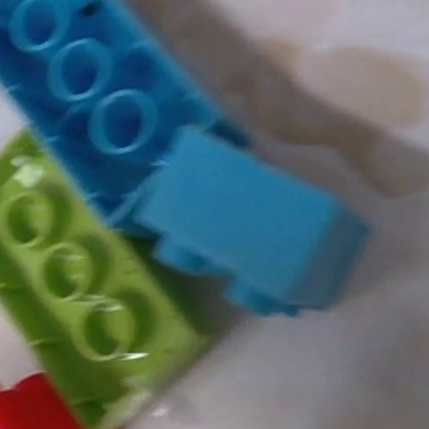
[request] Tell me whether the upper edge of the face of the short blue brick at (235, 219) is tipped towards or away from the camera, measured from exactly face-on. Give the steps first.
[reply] Normal (right, down, forward): x=-0.39, y=-0.16, z=-0.91
Result: away
